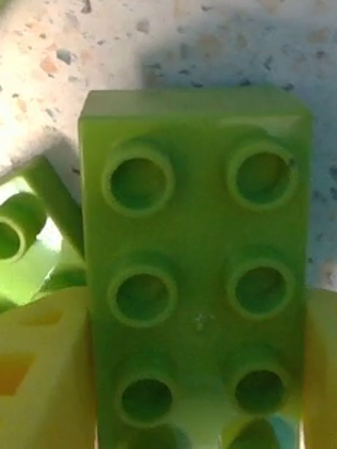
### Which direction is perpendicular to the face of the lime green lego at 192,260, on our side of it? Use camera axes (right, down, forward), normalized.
x=0.00, y=0.39, z=-0.92

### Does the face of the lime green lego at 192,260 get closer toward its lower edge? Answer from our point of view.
no

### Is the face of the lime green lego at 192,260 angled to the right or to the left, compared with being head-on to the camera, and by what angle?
3 deg right

